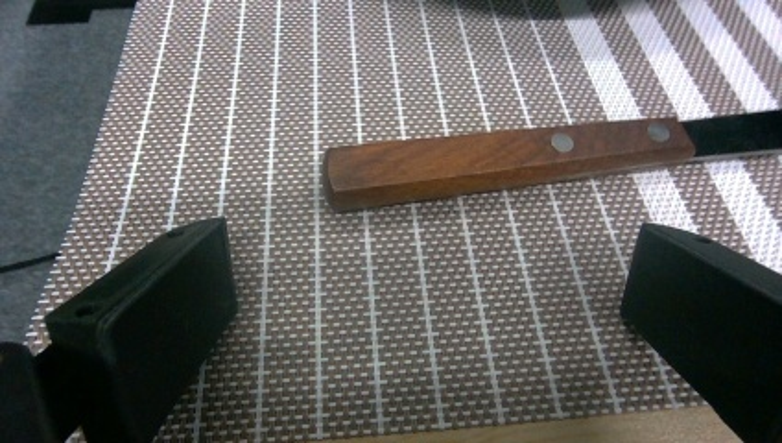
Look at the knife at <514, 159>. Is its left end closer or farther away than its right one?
Closer
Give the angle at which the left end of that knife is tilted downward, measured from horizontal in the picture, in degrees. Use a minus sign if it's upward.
7
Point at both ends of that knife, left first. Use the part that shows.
<323, 184> and <781, 125>
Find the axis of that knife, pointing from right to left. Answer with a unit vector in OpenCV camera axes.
(-0.98, 0.14, -0.11)
